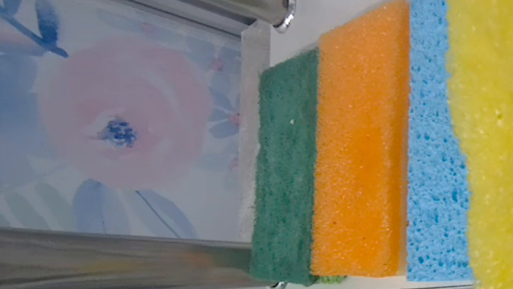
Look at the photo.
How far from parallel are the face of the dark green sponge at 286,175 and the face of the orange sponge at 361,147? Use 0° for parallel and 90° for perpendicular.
1 degree
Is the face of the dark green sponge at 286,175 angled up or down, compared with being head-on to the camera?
up
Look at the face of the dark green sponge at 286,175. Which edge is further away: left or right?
the left edge
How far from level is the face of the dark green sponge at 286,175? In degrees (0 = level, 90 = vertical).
0 degrees
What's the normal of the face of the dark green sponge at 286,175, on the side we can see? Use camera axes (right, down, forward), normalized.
[-0.93, -0.14, -0.34]
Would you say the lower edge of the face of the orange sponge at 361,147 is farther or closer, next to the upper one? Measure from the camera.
closer
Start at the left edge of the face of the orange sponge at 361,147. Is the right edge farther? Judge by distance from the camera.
no
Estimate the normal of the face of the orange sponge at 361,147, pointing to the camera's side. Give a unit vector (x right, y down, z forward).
[-0.93, -0.14, -0.35]
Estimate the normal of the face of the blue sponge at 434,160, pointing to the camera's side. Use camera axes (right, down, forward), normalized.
[-0.93, -0.15, -0.34]
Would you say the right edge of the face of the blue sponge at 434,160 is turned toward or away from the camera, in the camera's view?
toward the camera
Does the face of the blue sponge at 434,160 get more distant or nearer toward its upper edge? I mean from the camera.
more distant
